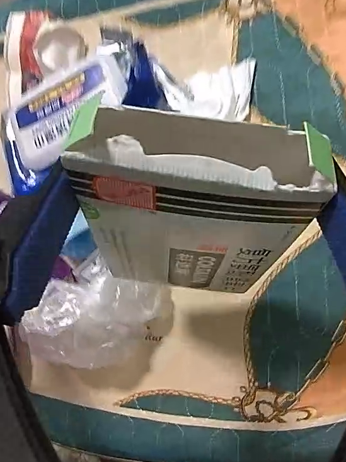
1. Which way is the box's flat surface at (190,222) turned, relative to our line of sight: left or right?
left
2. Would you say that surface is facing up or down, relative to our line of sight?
down
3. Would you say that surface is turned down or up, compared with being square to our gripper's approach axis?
down
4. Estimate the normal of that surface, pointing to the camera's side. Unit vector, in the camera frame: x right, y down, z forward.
x=-0.13, y=0.92, z=-0.37
